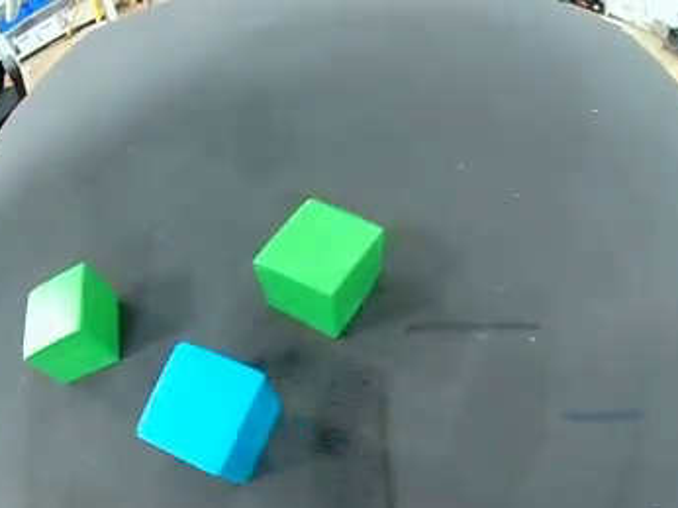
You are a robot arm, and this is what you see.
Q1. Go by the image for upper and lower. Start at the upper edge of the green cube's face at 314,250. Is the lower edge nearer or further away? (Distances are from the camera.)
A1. Nearer.

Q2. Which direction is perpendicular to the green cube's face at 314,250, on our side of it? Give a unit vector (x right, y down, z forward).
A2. [-0.06, -0.57, -0.82]

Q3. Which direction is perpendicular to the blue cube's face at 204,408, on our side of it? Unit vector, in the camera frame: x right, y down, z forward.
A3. [-0.01, -0.58, -0.81]

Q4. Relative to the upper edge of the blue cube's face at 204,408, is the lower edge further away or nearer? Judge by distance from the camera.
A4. Nearer.

